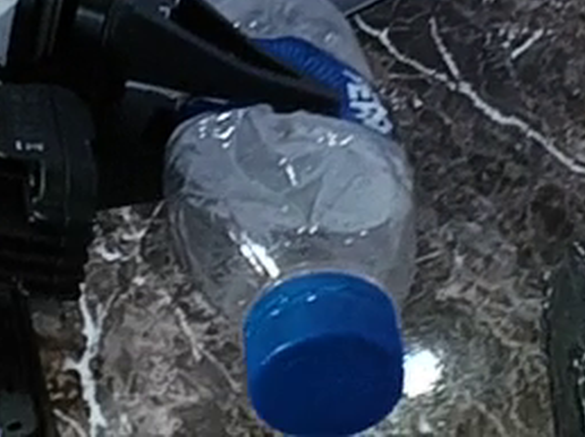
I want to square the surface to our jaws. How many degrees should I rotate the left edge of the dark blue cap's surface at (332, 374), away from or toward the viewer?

0 deg

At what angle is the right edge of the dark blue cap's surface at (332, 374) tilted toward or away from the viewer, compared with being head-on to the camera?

away from the viewer by 6 deg

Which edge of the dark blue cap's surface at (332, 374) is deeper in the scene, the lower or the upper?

the lower edge

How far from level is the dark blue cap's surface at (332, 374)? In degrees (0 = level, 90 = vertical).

59 deg

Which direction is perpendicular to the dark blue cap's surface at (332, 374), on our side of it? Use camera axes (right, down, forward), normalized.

[0.03, 0.41, -0.91]

